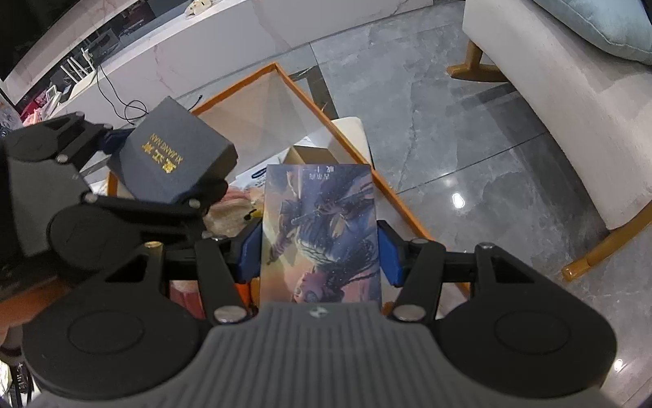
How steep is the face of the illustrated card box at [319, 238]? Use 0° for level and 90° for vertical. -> 17°
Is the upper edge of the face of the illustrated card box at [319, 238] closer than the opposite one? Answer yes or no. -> no
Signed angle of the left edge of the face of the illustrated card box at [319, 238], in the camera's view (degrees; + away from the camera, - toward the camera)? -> 1
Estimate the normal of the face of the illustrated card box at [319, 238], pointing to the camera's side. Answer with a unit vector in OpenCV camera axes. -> x=0.01, y=-0.35, z=-0.94
